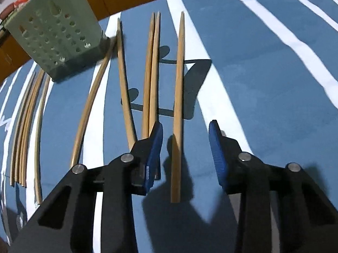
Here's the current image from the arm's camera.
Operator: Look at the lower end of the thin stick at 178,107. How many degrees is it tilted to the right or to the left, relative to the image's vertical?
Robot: 2 degrees left.
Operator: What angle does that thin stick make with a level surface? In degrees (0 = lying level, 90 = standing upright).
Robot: 1 degree.
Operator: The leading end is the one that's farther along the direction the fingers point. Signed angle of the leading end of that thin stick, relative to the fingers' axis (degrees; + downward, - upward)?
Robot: -36
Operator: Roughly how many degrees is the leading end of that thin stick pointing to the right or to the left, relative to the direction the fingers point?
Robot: 1 degree right.
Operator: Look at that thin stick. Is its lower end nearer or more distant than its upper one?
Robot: Nearer.
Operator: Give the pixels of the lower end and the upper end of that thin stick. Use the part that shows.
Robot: 175,202 and 183,12
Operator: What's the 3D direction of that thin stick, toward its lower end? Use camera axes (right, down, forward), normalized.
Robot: (-0.06, 0.91, -0.41)
